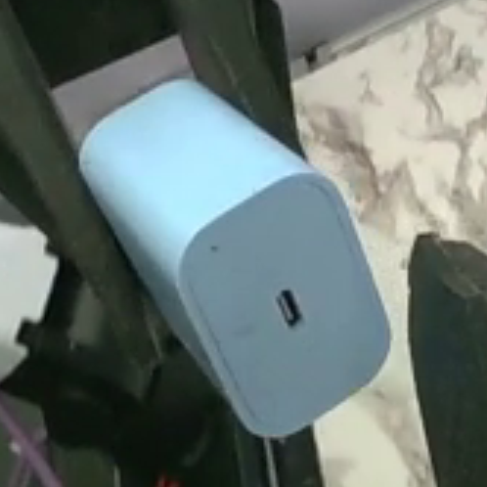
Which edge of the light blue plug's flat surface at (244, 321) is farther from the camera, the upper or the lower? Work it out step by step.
Normal (right, down, forward): (0.30, 0.42, -0.85)
Result: Lower
